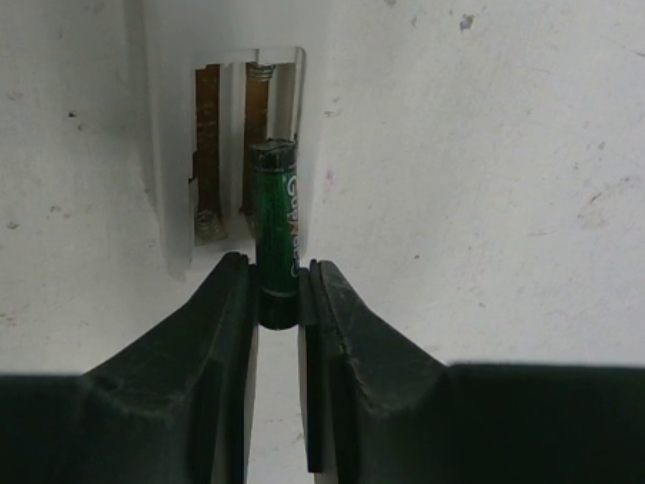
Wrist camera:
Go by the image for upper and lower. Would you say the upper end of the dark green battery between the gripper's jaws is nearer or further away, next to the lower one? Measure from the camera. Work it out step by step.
Ends: upper (275,139); lower (277,329)
Axis, lower to upper (right, down, forward): [0.02, -0.91, -0.41]
Result: nearer
